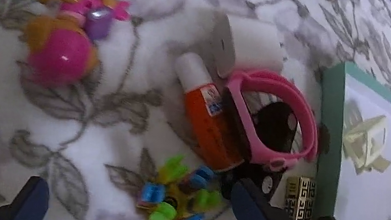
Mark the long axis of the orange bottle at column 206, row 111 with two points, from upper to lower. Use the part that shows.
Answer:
column 187, row 53 and column 223, row 171
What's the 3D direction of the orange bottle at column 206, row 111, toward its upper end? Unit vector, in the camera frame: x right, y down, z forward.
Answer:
[-0.29, -0.94, 0.16]
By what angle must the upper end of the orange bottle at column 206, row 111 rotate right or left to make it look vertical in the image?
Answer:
Turn it right by 17 deg
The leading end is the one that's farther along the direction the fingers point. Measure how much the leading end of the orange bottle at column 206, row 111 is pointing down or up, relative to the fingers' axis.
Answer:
Up by 60 deg
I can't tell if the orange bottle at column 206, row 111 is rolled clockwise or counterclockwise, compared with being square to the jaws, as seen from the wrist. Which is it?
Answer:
Counterclockwise
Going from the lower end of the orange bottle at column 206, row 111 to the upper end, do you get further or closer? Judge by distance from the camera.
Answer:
Further
